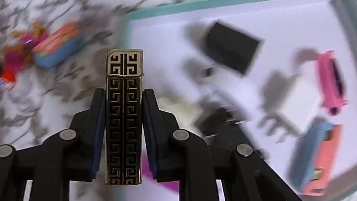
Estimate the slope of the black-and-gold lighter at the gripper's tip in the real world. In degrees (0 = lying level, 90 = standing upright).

14°

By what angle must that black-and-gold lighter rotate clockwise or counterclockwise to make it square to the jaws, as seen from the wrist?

turn it CCW by 1°

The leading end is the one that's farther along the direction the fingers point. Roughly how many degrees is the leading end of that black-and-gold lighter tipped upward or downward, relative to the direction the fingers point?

up by 60°

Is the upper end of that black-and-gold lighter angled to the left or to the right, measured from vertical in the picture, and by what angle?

right by 1°

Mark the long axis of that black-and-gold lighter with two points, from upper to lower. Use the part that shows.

x=125, y=49 and x=123, y=185

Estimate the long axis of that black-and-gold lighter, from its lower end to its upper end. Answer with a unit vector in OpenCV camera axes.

[-0.02, -1.00, -0.04]

